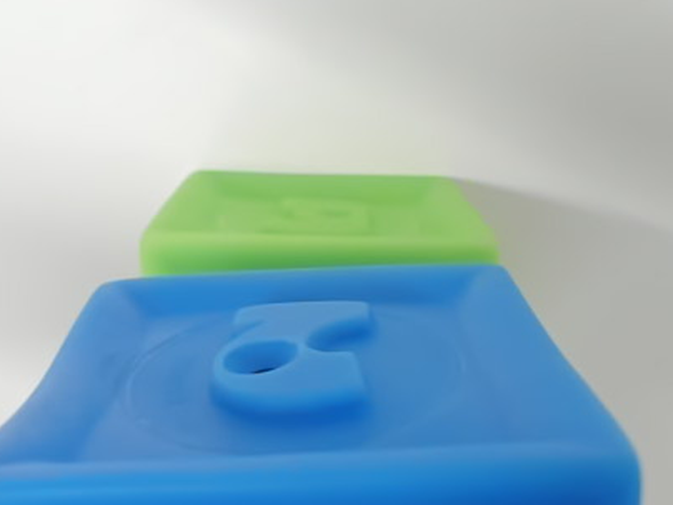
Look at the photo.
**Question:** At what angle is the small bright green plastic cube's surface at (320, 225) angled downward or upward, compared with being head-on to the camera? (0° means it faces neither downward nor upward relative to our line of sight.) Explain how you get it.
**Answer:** Normal (right, down, forward): x=0.05, y=-0.96, z=-0.28
Result: up by 75°

